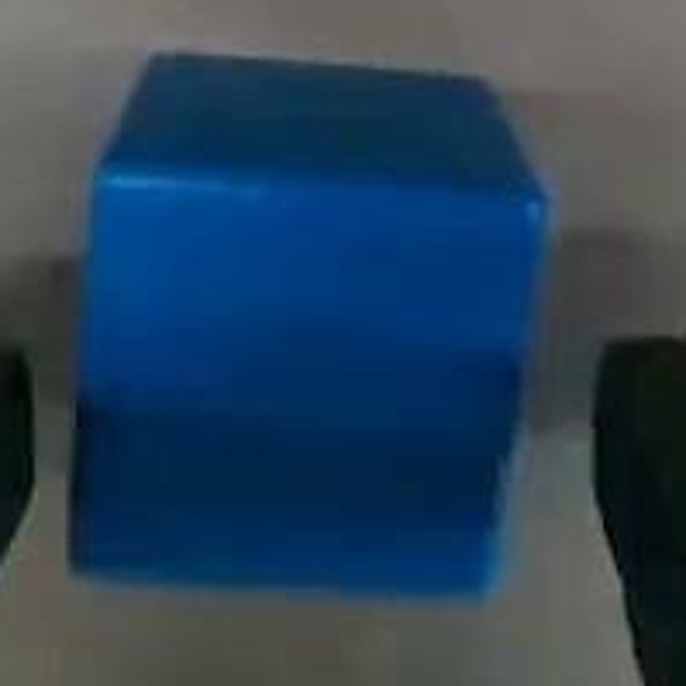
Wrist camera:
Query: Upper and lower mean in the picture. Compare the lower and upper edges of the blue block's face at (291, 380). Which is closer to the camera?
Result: upper
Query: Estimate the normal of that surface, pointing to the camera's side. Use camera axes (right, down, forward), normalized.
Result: (0.02, 0.42, -0.91)
